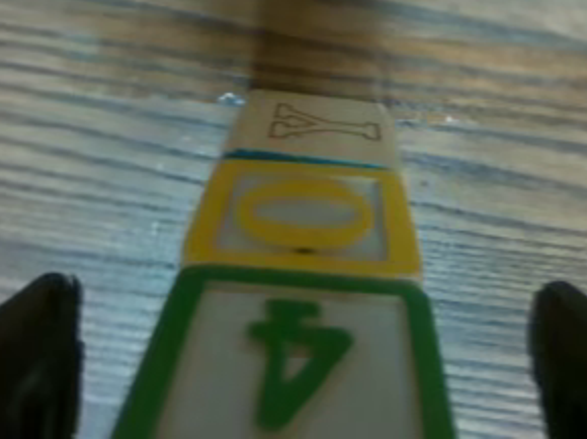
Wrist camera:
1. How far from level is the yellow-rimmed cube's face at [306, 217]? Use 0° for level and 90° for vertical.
88 degrees
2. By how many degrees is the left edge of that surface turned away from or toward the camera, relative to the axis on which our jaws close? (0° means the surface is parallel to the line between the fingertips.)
toward the camera by 5 degrees
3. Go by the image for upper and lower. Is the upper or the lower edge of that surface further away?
the upper edge
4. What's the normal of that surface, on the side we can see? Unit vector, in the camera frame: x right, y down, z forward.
(0.07, -0.85, -0.52)
